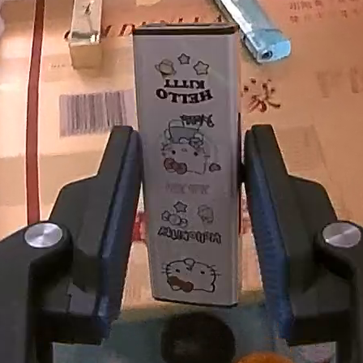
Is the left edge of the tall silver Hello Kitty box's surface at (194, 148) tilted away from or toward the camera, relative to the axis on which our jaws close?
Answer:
away from the camera
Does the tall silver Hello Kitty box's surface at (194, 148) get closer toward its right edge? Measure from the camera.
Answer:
yep
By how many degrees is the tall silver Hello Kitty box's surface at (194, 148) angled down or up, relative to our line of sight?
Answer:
down by 20°
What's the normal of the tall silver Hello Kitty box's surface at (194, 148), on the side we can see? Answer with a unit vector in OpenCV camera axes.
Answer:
x=-0.21, y=0.39, z=-0.90
